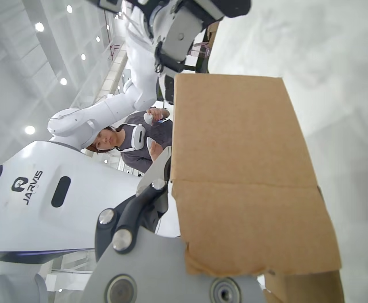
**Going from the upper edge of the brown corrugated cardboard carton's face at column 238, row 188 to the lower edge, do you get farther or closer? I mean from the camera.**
Closer

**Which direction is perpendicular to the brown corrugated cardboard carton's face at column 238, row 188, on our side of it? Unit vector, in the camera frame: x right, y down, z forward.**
(0.05, -0.43, -0.90)

